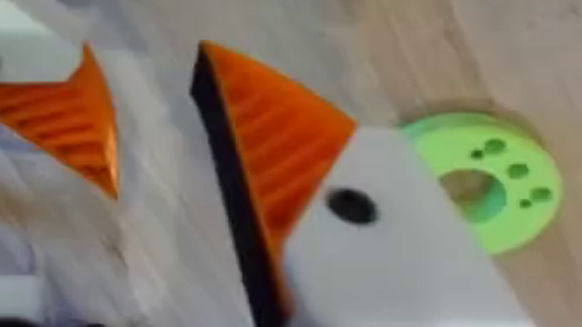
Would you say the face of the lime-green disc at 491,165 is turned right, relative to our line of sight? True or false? True.
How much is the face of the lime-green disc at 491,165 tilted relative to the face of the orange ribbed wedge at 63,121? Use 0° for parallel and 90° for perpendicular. 8 degrees.
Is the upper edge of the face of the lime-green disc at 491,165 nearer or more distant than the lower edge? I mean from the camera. Nearer.
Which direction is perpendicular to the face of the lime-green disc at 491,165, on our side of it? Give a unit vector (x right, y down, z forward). x=0.08, y=0.56, z=-0.82
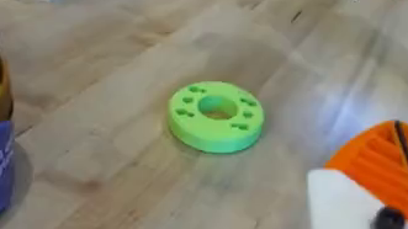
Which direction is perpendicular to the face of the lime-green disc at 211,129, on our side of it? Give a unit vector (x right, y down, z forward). x=0.09, y=-0.77, z=-0.64
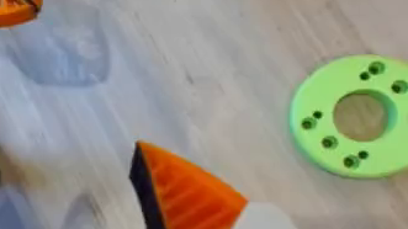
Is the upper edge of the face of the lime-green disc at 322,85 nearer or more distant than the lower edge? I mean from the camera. More distant.
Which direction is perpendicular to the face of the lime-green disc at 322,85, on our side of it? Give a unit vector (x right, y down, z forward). x=-0.02, y=-0.12, z=-0.99
